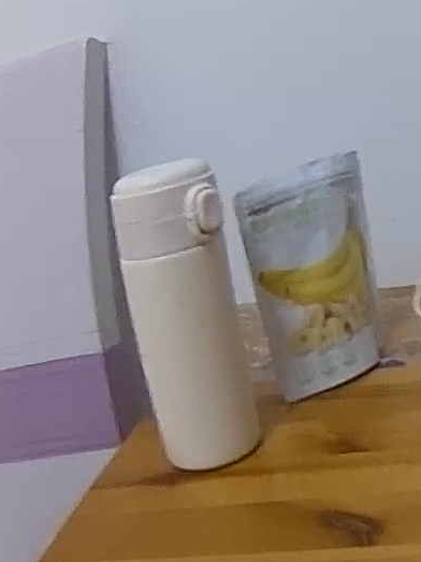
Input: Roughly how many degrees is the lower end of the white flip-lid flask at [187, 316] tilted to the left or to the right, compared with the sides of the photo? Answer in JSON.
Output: {"direction": "right", "degrees": 12}
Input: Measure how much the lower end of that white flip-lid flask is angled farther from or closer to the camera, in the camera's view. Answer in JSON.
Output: {"direction": "farther", "degrees": 19}
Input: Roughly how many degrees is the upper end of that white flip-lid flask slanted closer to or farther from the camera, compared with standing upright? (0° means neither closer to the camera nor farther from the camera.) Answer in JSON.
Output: {"direction": "closer", "degrees": 2}
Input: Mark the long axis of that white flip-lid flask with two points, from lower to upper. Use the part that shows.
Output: [225, 466] and [160, 164]
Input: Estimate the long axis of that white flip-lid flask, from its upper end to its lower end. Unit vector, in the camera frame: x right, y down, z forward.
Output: [0.21, 0.94, 0.28]
